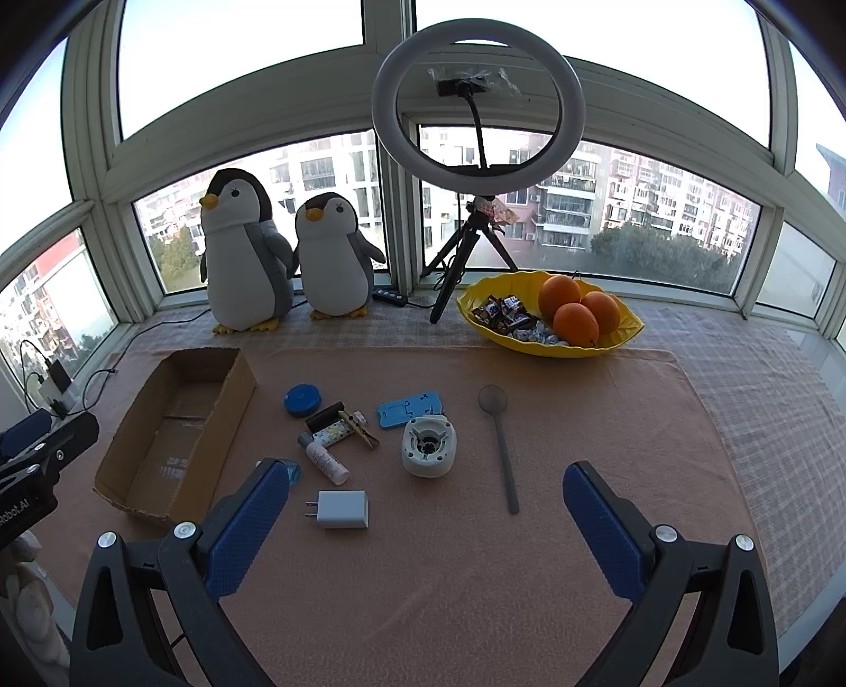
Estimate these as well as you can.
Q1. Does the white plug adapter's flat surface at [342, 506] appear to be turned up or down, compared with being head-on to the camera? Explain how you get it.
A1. Normal (right, down, forward): (-0.01, -0.77, -0.64)
Result: Up.

